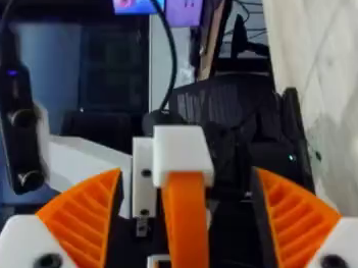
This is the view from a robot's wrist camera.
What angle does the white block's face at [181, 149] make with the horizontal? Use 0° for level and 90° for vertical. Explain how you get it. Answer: Normal (right, down, forward): [0.03, -0.86, -0.51]
Up: [-1.00, 0.00, -0.05]
Result: 90 deg.
